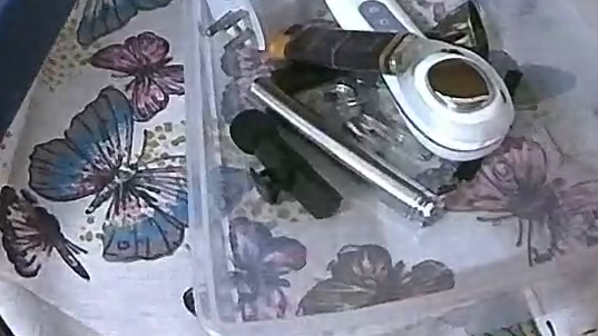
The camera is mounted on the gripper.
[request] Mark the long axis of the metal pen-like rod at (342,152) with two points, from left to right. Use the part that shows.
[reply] (249,84) and (438,214)
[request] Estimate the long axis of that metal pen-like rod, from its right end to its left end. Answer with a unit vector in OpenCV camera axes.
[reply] (-0.72, -0.59, 0.38)
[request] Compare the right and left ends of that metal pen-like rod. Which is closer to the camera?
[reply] right
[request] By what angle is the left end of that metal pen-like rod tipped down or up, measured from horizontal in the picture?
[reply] up by 35 deg
